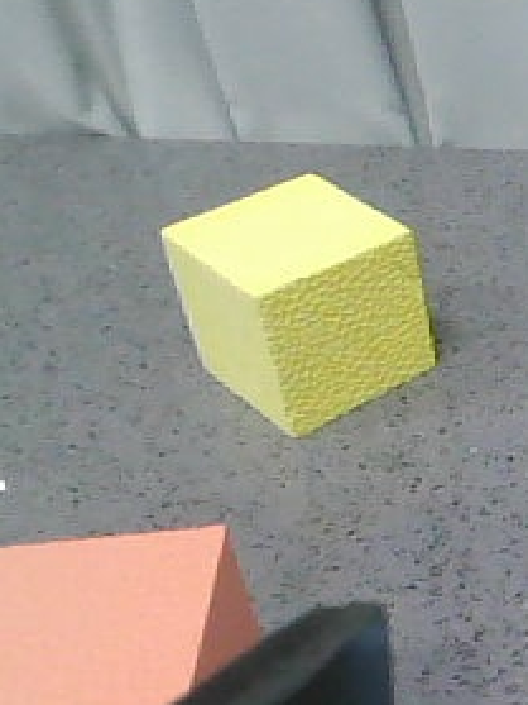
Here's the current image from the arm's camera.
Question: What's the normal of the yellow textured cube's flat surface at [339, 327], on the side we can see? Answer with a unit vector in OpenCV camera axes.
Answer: x=0.49, y=0.40, z=-0.77

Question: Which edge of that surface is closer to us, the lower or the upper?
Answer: The upper edge

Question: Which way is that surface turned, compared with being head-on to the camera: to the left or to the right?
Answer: To the right

